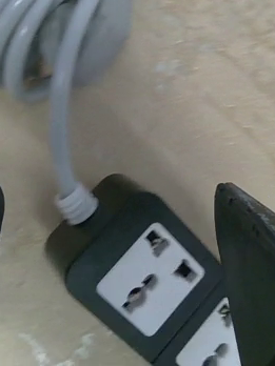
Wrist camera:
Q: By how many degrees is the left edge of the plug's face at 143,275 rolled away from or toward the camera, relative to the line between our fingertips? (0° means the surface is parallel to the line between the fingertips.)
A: toward the camera by 20 degrees
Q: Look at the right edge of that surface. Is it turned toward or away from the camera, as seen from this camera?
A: away from the camera
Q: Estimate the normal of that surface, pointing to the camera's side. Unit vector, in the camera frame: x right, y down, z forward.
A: (0.37, 0.20, -0.91)
